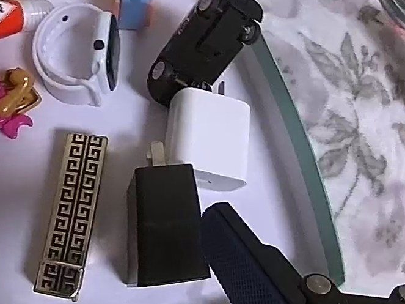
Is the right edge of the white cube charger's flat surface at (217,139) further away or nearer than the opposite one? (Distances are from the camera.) further away
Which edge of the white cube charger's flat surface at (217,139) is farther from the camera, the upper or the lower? upper
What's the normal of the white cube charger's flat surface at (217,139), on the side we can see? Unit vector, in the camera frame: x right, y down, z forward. (0.41, -0.28, -0.87)
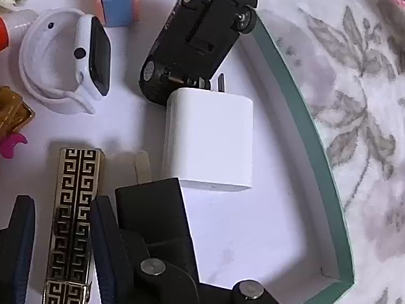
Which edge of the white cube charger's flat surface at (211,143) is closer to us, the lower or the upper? lower
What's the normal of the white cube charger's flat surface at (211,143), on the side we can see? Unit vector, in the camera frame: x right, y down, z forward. (0.31, -0.19, -0.93)
